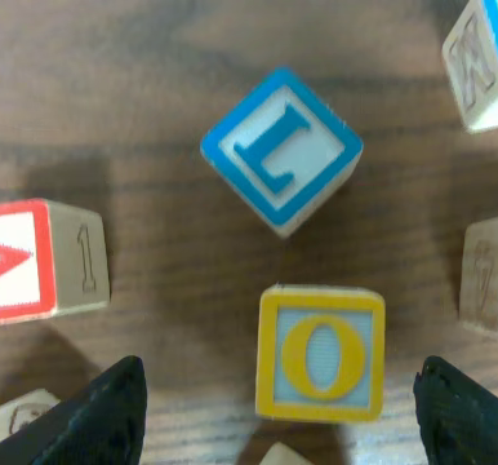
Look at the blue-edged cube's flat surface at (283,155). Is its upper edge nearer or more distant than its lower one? More distant
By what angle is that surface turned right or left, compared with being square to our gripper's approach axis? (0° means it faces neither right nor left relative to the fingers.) 5 deg left
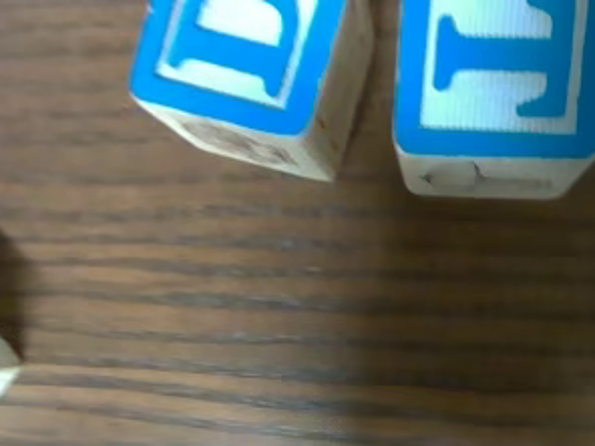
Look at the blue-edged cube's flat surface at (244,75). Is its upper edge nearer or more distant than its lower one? More distant
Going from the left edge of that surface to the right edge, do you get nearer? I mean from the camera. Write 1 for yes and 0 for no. 1
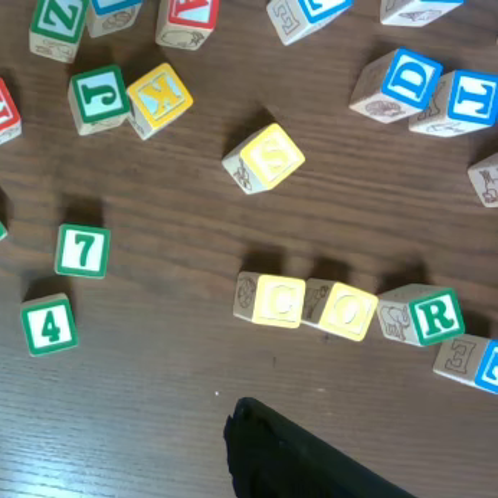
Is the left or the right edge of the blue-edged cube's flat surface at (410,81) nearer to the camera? Left
